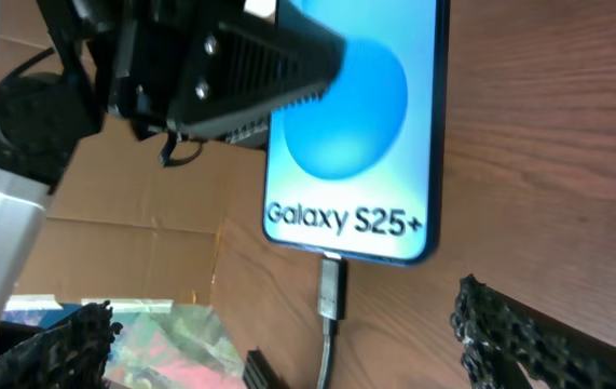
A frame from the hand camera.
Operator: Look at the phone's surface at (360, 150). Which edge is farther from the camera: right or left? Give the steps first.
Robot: Normal (right, down, forward): [-0.64, -0.07, -0.76]
Result: left
